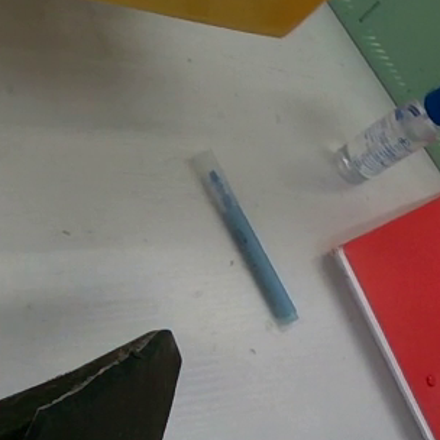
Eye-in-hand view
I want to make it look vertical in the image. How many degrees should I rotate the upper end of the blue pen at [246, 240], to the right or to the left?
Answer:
Turn it to the right by 28°.
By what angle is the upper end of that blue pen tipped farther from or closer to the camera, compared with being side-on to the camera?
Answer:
Farther from the camera by 6°.
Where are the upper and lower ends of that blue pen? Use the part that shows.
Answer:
[199, 154] and [290, 323]
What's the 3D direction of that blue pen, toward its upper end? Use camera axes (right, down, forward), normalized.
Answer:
(-0.46, -0.88, 0.16)
